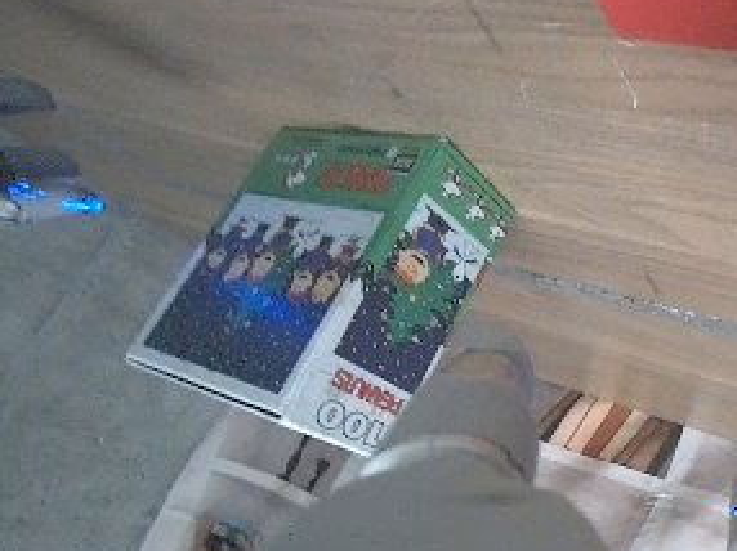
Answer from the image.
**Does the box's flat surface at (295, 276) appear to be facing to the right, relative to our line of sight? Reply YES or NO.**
NO

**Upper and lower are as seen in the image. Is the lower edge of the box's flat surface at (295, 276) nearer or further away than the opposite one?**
Nearer

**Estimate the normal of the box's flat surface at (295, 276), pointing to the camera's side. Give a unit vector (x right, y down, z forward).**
[-0.73, -0.52, -0.45]

